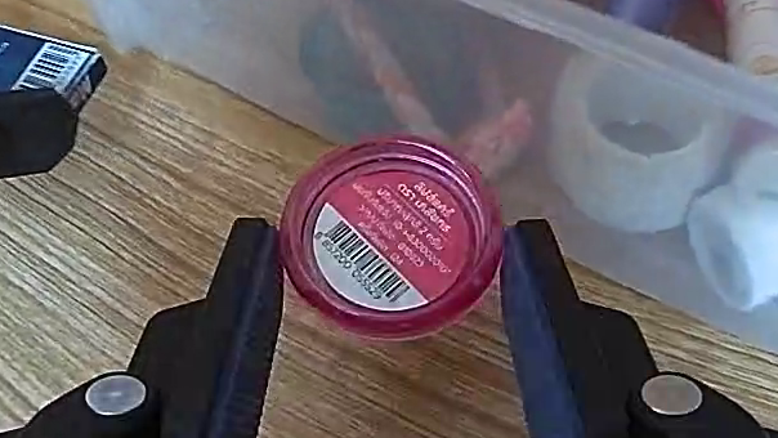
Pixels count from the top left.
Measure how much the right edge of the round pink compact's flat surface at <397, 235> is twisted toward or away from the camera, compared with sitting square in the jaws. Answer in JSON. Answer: {"direction": "toward", "degrees": 3}
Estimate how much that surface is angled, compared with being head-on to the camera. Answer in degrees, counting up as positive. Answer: 24
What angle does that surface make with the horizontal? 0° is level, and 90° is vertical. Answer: 7°
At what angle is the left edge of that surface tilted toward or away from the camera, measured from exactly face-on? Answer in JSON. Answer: {"direction": "away", "degrees": 2}
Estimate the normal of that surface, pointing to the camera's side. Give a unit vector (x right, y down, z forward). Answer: (-0.04, -0.42, -0.91)
